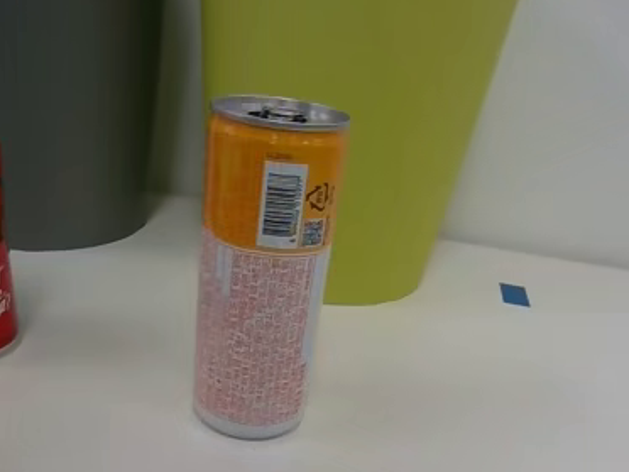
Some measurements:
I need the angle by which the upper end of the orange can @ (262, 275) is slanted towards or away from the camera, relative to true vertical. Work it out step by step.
Ends: upper (279, 98); lower (247, 438)
Axis, lower to upper (right, down, forward): x=0.12, y=-0.93, z=-0.34
Up: x=0.14, y=-0.94, z=-0.32
Result: 1 degree towards the camera.
